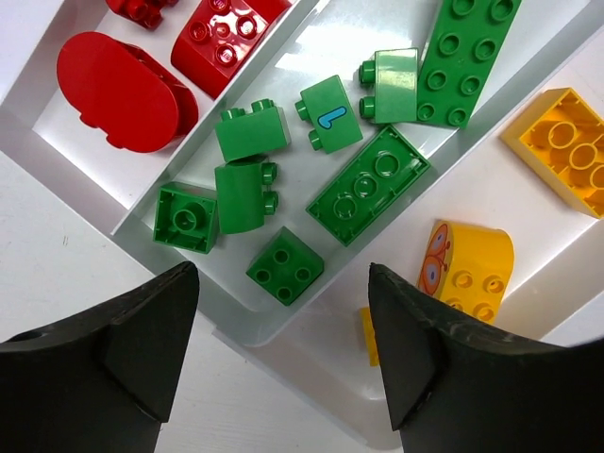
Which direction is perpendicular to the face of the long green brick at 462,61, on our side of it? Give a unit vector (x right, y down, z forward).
(-0.11, 0.62, -0.77)
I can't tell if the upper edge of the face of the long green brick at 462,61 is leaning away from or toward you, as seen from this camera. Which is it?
toward
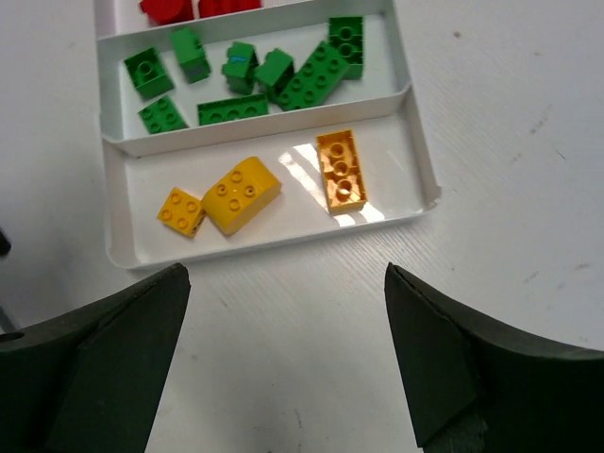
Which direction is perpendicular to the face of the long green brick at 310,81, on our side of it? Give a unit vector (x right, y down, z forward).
(-0.34, 0.14, -0.93)
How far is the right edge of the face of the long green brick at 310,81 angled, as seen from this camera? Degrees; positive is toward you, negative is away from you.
19
